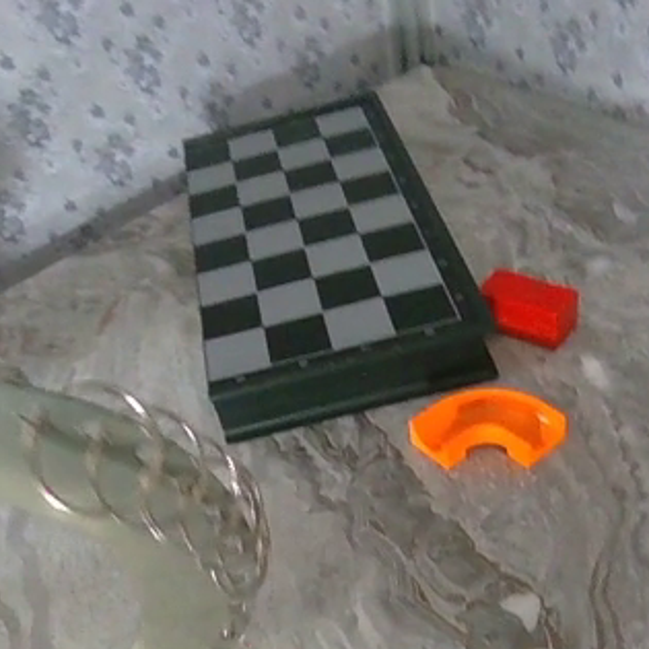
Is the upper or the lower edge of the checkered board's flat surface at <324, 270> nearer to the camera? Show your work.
Normal (right, down, forward): (-0.17, -0.78, -0.60)
Result: The lower edge.
